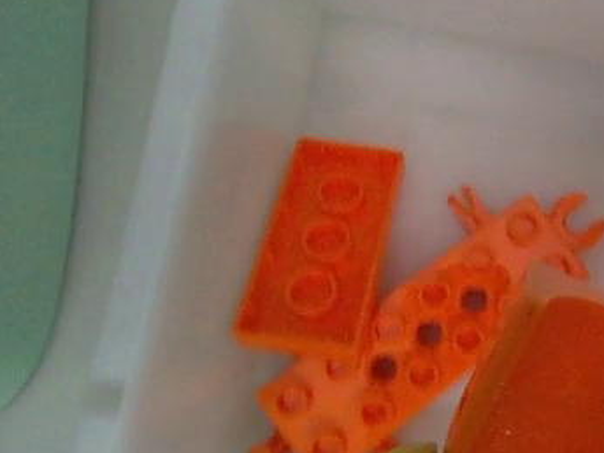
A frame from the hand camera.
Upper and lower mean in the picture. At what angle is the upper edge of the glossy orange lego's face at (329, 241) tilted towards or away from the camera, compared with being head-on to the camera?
23 deg away from the camera.
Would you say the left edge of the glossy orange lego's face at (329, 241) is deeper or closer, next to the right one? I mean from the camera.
Deeper.
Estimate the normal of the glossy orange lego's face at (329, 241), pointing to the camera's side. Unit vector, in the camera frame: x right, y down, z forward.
x=-0.18, y=-0.41, z=-0.89
